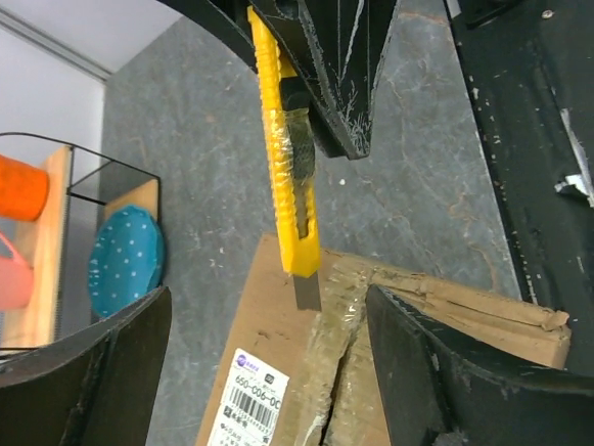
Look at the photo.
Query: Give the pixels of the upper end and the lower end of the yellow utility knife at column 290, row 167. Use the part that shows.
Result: column 271, row 4 and column 307, row 311
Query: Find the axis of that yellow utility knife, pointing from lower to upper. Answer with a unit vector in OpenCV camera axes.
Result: [-0.12, -0.97, -0.20]
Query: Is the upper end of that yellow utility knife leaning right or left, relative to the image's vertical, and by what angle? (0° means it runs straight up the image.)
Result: 7 degrees left
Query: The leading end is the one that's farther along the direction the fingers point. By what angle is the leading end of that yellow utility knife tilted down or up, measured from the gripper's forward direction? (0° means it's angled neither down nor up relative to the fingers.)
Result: 54 degrees up
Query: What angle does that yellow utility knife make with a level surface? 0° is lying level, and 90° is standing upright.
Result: 27 degrees
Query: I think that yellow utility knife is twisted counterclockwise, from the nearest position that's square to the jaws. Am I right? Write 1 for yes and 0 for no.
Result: 1
